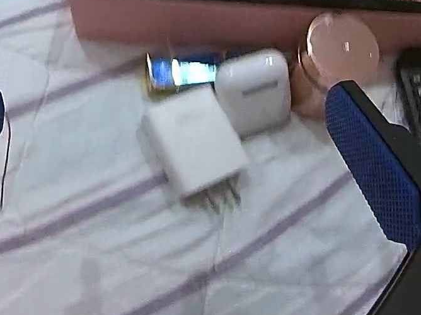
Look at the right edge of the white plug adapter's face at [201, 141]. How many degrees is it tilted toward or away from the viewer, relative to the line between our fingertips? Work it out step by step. Normal (right, down, forward): (0.21, -0.24, -0.95)
Line between the fingertips: (0.99, -0.03, 0.14)
Result: 5 deg away from the viewer.
